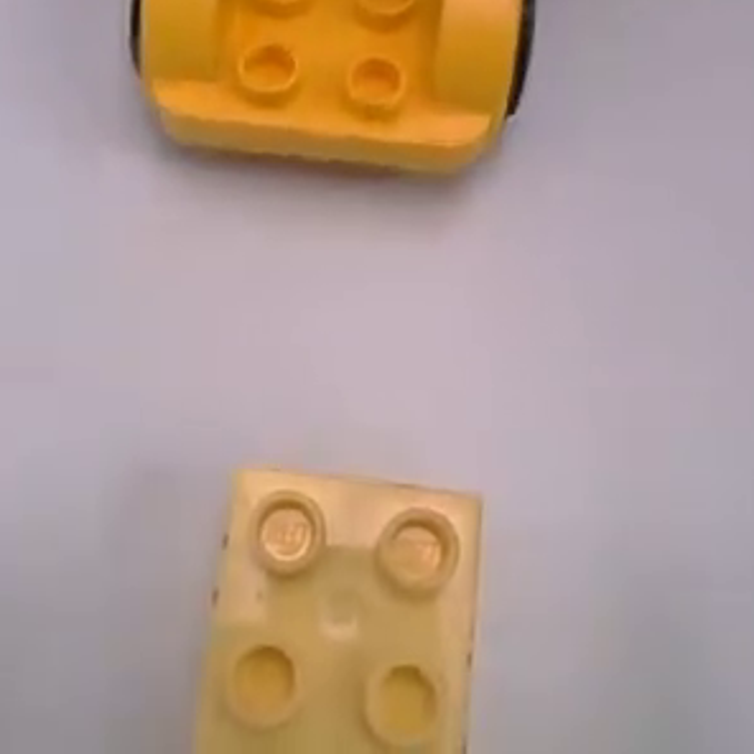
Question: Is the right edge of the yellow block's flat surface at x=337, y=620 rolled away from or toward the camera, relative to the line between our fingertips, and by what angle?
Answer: 2 degrees away from the camera

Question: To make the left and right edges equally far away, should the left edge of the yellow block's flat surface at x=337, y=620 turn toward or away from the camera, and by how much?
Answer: 0 degrees

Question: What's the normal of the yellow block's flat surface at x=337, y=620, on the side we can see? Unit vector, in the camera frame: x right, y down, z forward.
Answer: (0.04, -0.19, -0.98)

